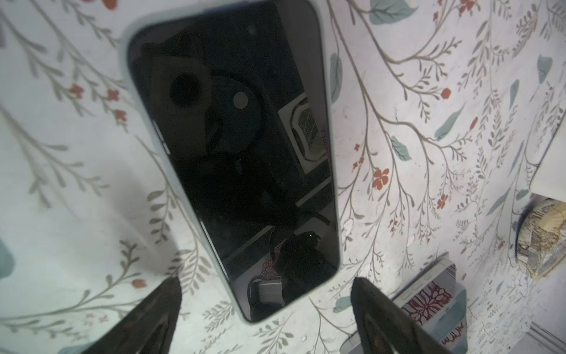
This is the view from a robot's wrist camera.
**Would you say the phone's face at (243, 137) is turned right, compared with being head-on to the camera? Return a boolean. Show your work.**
Normal (right, down, forward): x=0.43, y=0.34, z=-0.84
Result: True

